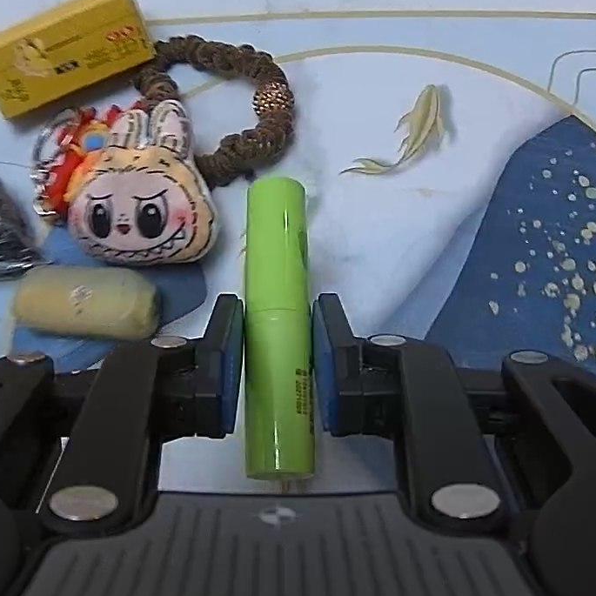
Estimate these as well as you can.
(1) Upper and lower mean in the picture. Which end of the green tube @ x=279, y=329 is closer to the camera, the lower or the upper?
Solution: lower
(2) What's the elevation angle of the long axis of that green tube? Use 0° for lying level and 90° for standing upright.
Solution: 3°
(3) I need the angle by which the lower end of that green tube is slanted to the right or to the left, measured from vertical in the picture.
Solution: 0°
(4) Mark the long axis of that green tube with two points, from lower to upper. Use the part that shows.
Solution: x=278, y=480 and x=279, y=176
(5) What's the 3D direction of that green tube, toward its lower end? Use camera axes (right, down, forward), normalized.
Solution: x=0.01, y=0.93, z=-0.38
